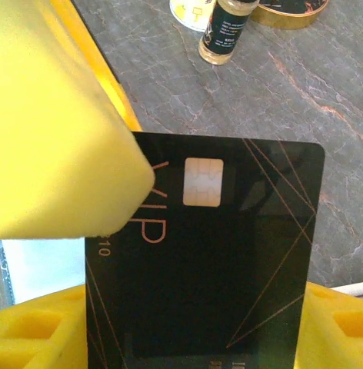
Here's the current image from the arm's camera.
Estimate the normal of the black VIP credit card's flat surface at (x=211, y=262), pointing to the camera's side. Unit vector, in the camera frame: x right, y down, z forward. [0.06, 0.16, -0.98]
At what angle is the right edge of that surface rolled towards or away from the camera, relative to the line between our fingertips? Away from the camera by 6°.
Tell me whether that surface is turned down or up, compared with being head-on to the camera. Down.
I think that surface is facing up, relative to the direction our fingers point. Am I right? Yes.
